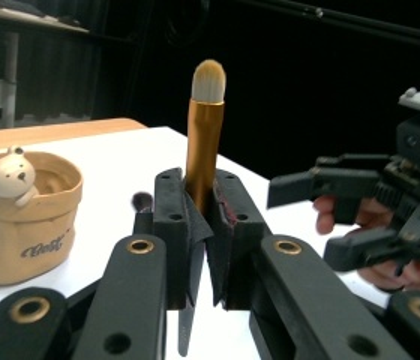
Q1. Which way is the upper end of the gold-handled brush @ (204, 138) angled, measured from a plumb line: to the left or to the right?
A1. To the left

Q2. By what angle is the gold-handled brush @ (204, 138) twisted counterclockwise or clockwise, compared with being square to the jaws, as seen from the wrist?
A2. Clockwise by 3 degrees

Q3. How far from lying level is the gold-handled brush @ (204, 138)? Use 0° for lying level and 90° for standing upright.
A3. 76 degrees

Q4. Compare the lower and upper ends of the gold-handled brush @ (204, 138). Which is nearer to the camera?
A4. The upper end

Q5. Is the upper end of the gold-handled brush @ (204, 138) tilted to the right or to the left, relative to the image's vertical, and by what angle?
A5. To the right by 5 degrees

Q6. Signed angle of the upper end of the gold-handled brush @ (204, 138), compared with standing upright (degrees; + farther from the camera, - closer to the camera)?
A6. 3

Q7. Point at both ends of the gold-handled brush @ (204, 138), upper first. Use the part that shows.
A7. (211, 59) and (196, 213)

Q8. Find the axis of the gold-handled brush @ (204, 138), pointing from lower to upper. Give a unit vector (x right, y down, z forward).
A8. (0.10, -0.93, -0.35)

